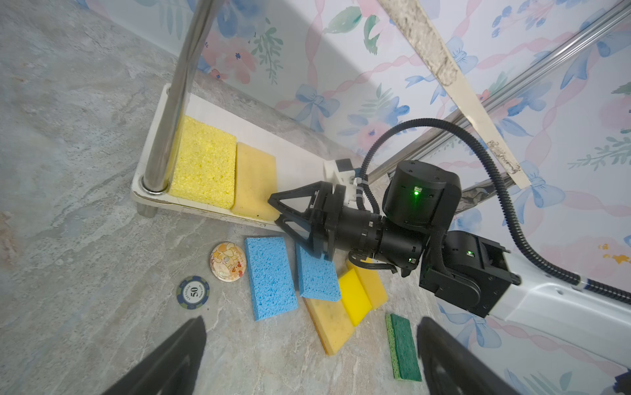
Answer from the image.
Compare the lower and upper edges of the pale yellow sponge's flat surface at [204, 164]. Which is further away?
upper
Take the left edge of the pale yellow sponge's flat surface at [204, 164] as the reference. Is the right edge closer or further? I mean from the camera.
further
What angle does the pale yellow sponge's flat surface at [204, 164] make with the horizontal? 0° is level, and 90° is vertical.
0°
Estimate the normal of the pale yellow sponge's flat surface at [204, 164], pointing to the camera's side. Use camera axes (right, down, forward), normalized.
(0.62, -0.49, -0.61)
